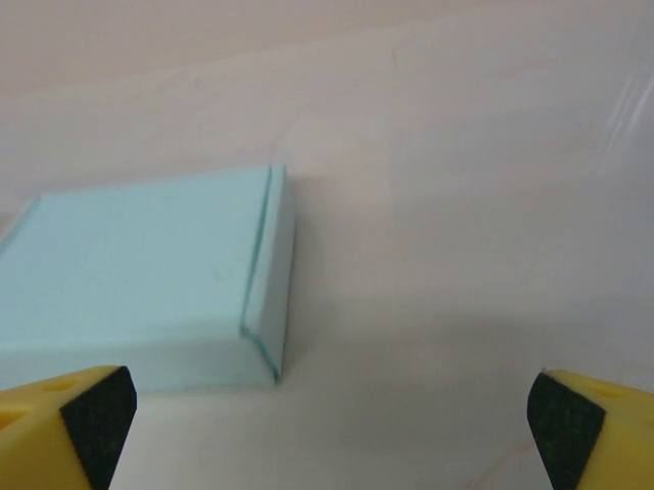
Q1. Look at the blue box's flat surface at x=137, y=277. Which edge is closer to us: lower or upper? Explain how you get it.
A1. Normal (right, down, forward): (-0.16, -0.65, -0.75)
Result: lower

